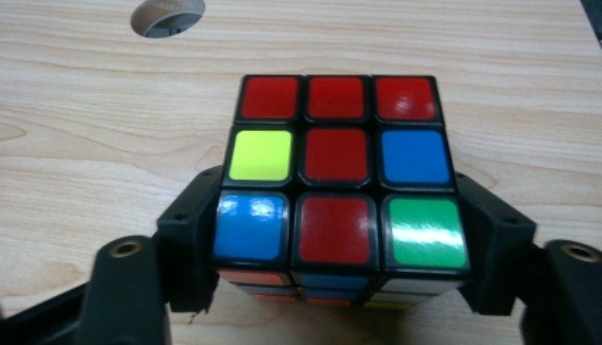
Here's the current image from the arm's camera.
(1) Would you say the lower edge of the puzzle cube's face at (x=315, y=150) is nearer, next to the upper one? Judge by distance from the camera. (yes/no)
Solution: Yes
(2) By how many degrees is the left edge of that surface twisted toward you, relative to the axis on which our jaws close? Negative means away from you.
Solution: -5
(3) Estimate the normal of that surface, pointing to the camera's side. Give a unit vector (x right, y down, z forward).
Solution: (-0.06, -0.47, -0.88)
